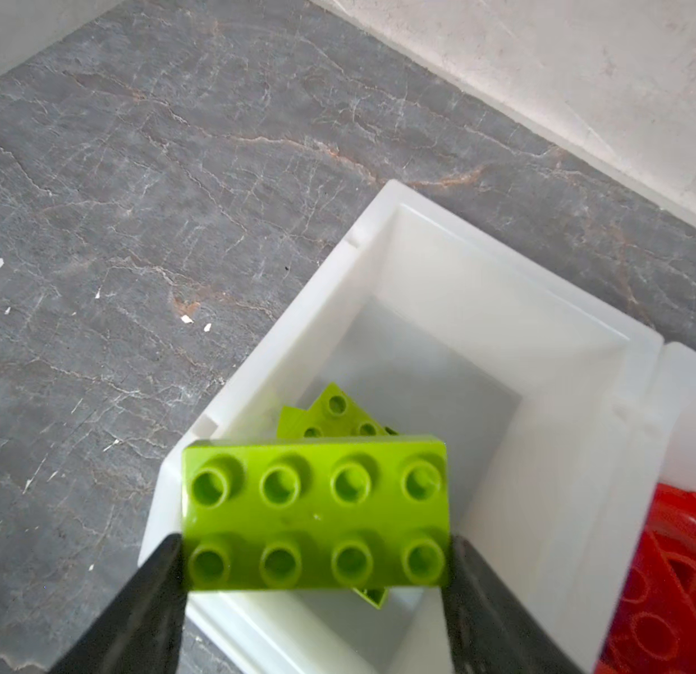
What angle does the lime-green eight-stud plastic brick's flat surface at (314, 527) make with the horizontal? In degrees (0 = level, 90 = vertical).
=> 17 deg
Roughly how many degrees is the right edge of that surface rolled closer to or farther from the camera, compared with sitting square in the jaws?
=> 1 deg closer
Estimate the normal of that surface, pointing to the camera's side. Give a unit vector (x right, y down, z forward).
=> x=0.06, y=-0.09, z=-0.99
